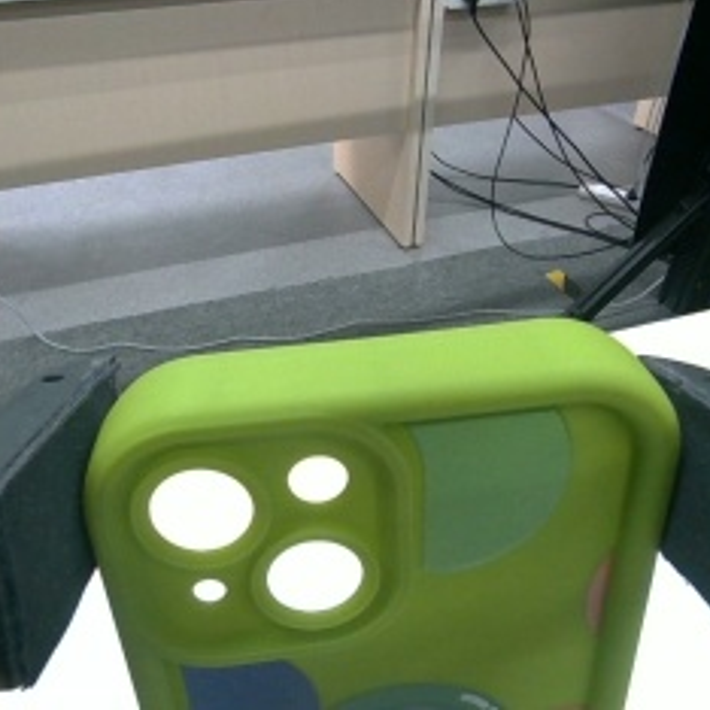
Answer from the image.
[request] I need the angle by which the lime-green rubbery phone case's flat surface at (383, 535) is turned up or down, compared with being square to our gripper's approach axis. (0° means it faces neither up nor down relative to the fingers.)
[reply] down by 1 degree
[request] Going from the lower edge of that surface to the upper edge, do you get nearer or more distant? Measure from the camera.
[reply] nearer
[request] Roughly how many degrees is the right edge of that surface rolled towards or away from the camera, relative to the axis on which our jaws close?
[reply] away by 3 degrees
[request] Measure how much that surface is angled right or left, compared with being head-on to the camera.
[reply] right by 10 degrees
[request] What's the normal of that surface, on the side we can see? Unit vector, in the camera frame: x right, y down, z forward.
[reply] (0.10, 0.33, -0.94)
